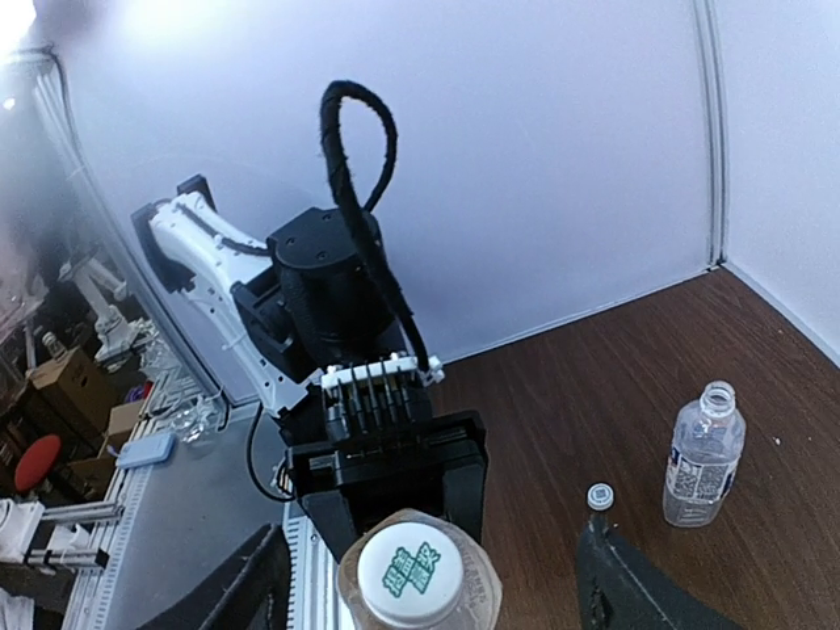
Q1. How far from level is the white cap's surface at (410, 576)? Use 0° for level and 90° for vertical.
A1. 24 deg.

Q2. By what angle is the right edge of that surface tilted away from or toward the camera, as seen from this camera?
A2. Toward by 3 deg.

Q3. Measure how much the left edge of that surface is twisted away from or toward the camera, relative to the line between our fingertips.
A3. 0 deg.

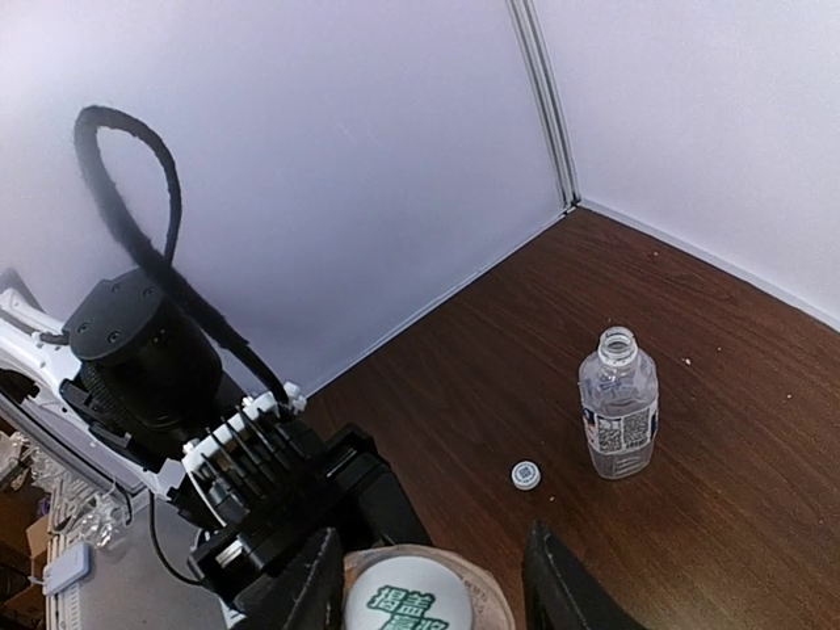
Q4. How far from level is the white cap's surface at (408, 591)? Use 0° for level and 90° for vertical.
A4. 23 deg.

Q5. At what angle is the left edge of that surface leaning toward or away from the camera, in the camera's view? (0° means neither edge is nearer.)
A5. Toward by 1 deg.

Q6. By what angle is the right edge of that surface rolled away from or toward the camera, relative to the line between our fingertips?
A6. Away by 5 deg.

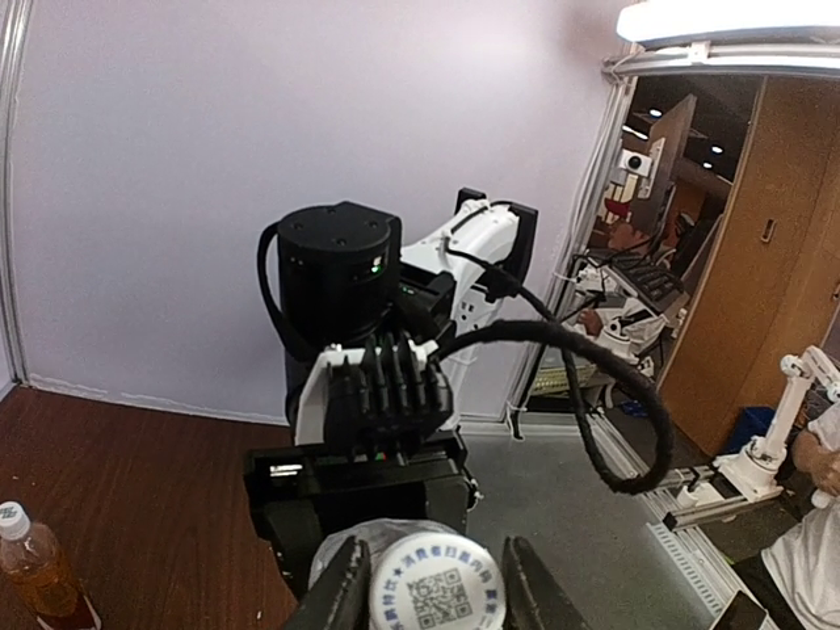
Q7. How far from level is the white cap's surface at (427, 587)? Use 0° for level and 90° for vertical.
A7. 45 deg.

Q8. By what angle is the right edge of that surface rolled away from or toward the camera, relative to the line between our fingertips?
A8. Away by 12 deg.

